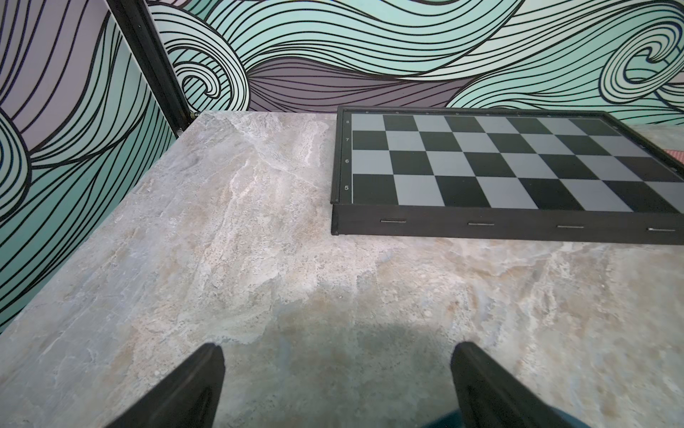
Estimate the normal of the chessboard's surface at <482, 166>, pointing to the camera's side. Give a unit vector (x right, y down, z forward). (0.01, -0.70, -0.72)
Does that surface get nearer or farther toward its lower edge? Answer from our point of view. Nearer.
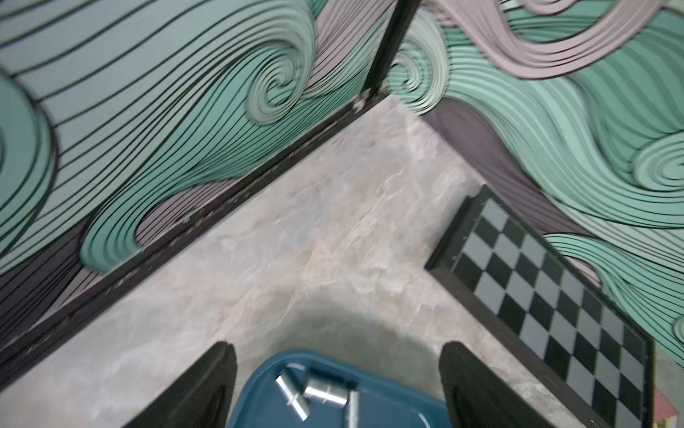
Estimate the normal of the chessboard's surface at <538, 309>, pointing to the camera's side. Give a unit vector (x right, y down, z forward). (0.29, -0.41, -0.86)
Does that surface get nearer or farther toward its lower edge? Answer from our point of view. Nearer.
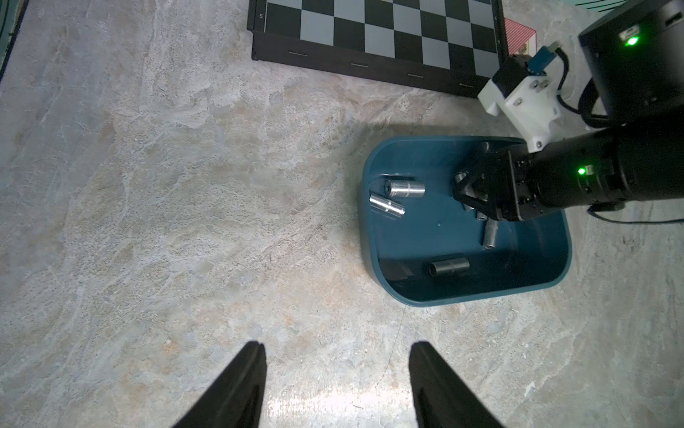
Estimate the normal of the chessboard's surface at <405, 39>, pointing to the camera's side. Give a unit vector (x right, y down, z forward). (0.21, -0.23, -0.95)
